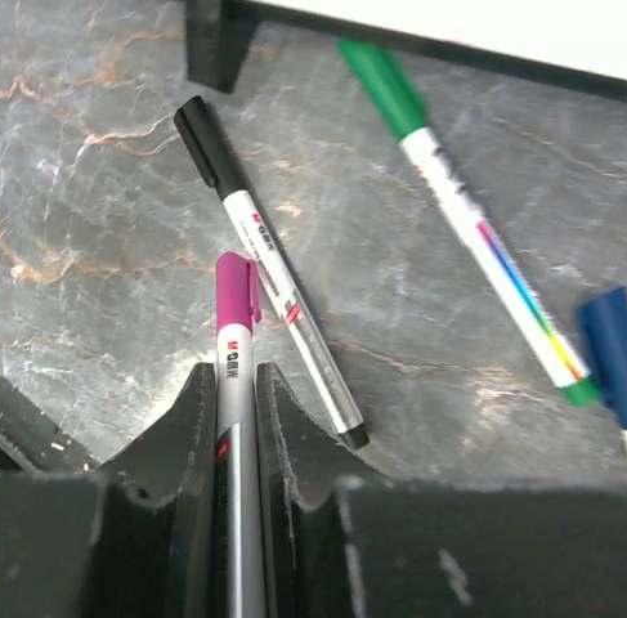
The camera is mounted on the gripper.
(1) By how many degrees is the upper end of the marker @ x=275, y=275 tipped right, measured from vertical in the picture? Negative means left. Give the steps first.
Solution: Ends: upper x=186, y=101; lower x=362, y=446
Result: -27
